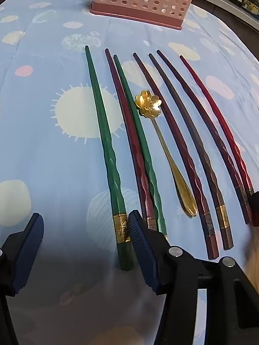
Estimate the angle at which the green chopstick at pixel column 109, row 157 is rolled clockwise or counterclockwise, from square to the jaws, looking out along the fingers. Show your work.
Ends: upper column 85, row 45; lower column 127, row 270
Axis, lower to upper (right, down, forward): (-0.20, -0.92, 0.33)
Fingers: (-0.23, -0.30, 0.93)
Result: 8 degrees counterclockwise
